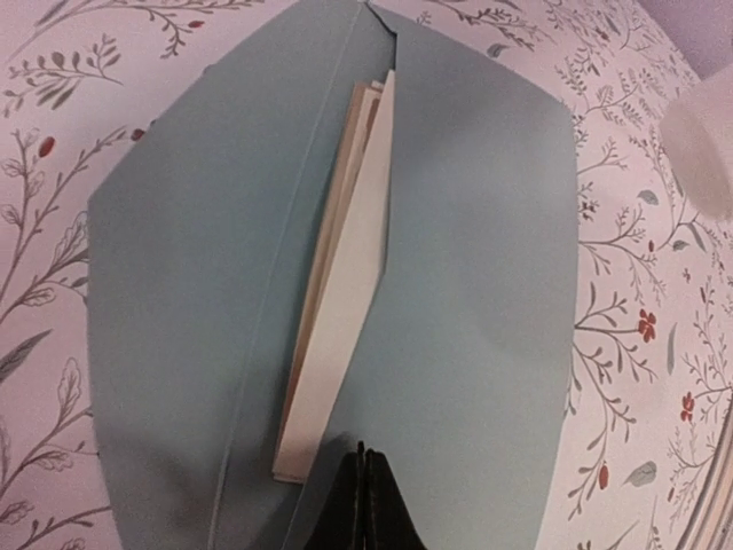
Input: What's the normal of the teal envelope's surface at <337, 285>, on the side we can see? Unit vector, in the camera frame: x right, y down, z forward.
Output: (0.28, -0.27, -0.92)
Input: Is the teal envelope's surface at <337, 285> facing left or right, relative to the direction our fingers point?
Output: Right.
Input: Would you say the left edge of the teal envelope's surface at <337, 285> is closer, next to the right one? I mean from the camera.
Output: Yes.
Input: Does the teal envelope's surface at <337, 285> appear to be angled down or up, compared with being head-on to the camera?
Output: Up.
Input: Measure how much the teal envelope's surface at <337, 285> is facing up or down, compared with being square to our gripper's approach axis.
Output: 42° up.
